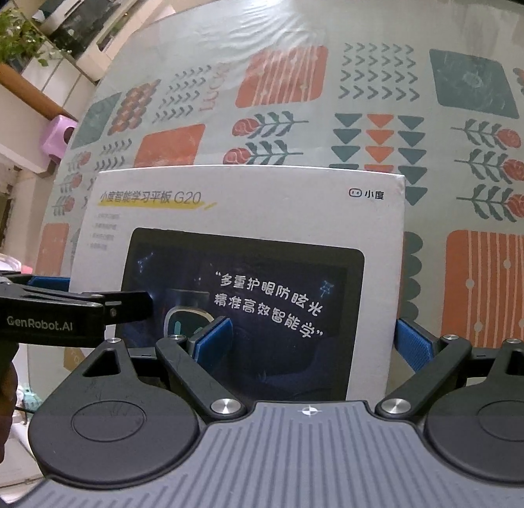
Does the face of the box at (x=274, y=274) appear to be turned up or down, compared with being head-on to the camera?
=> Up
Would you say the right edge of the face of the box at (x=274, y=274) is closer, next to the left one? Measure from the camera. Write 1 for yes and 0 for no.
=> 1
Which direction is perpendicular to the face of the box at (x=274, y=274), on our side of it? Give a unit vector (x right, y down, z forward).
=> [-0.30, -0.22, -0.93]
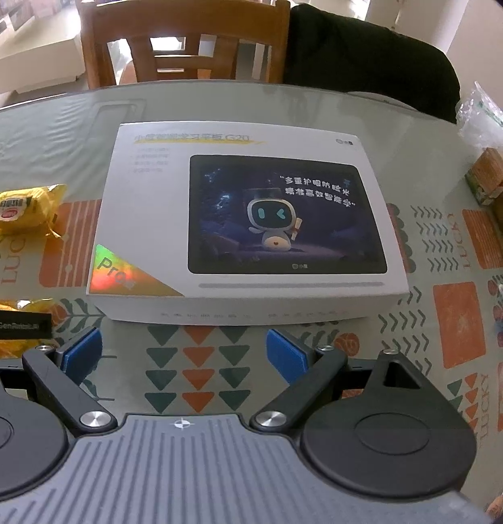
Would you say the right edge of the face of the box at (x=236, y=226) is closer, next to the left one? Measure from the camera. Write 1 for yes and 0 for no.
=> 0
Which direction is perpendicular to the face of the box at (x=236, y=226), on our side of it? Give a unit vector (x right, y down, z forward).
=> [0.17, -0.41, -0.90]
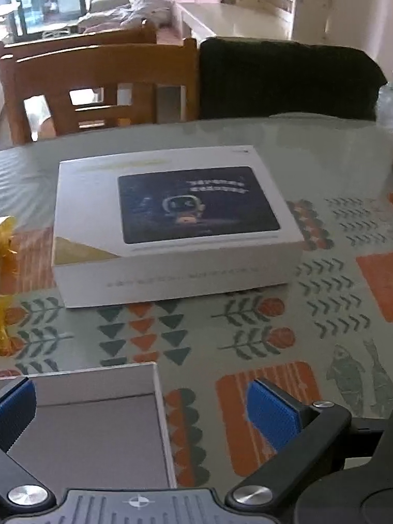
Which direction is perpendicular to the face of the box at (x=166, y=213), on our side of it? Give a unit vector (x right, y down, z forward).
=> [0.06, -0.65, -0.76]
